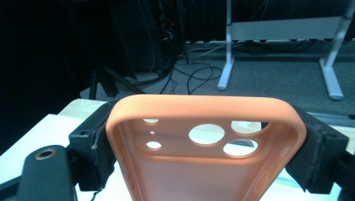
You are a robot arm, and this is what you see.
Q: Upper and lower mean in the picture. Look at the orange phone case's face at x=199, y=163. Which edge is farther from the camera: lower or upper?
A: Lower
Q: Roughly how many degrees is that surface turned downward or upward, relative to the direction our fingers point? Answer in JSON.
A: {"direction": "down", "degrees": 16}
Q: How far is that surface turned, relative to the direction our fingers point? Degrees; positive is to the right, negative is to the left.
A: -4
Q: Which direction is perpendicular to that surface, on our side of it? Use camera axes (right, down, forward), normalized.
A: [-0.07, 0.56, -0.82]
